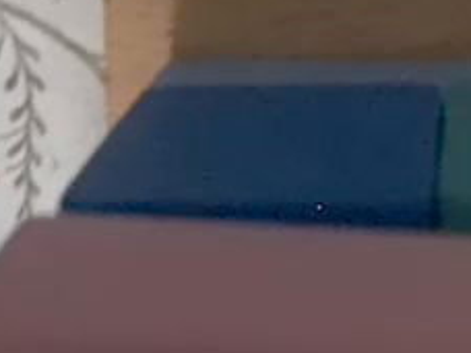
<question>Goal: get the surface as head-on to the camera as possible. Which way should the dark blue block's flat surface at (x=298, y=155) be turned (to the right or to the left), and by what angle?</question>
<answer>turn it to the right by 5°</answer>
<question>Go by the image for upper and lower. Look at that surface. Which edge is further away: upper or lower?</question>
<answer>the upper edge</answer>
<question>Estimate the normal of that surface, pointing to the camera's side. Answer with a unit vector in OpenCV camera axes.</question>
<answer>[-0.04, -0.93, -0.35]</answer>
